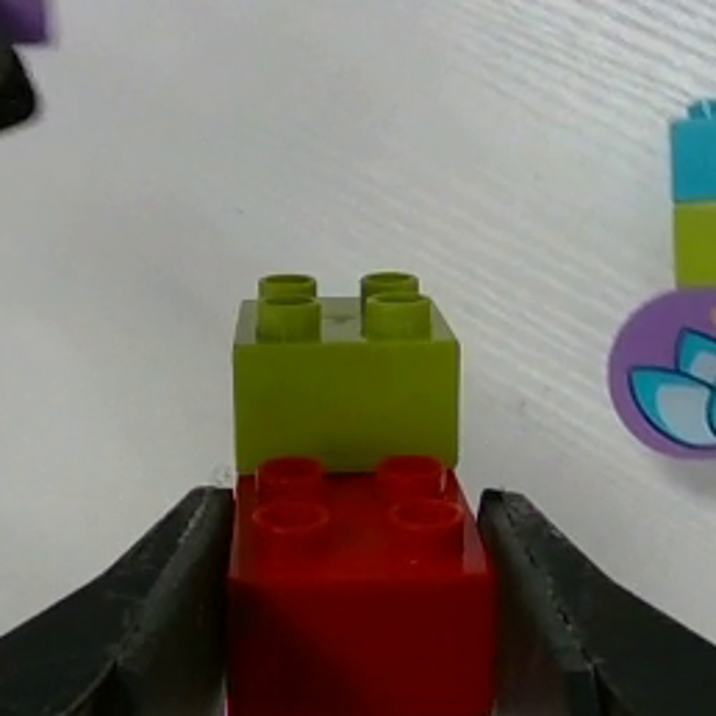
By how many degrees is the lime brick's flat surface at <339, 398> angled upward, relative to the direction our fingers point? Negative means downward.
35
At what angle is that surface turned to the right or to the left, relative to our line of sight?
2 degrees to the right
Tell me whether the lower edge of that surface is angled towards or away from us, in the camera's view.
away from us
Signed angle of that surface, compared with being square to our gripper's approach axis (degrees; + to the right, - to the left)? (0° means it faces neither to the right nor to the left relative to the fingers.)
5
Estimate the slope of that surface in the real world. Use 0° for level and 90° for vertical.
33 degrees
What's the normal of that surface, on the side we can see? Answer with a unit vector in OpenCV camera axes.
x=0.05, y=0.23, z=-0.97
